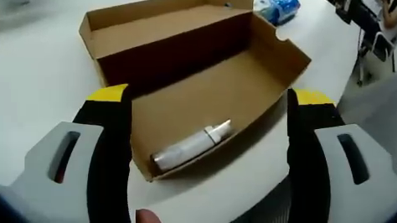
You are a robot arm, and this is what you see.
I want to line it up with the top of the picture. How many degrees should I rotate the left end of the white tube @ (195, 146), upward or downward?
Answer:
Turn it upward by 30°
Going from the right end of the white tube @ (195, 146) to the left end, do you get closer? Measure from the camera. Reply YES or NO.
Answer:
YES
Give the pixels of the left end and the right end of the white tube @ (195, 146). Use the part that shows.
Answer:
(156, 165) and (232, 122)
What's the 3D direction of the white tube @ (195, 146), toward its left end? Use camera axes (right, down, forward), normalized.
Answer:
(-0.81, 0.46, -0.37)
